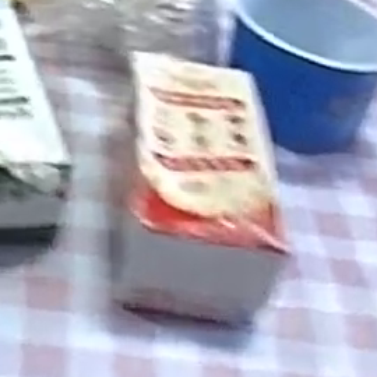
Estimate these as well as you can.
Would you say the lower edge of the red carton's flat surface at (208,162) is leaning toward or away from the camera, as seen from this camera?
toward
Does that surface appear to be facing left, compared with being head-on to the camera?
no
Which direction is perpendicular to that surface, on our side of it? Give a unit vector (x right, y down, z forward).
(0.24, -0.75, -0.62)
